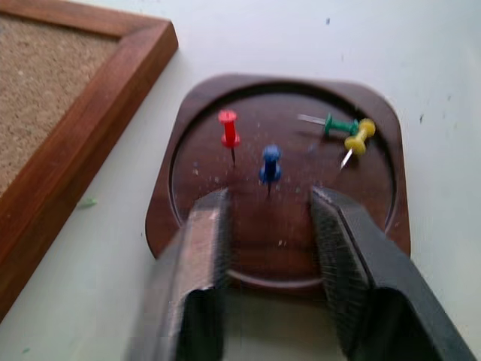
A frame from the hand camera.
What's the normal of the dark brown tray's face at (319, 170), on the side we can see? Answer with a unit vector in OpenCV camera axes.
x=-0.04, y=-0.48, z=-0.88
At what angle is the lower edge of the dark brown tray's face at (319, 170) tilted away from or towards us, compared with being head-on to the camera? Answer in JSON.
{"direction": "towards", "degrees": 31}
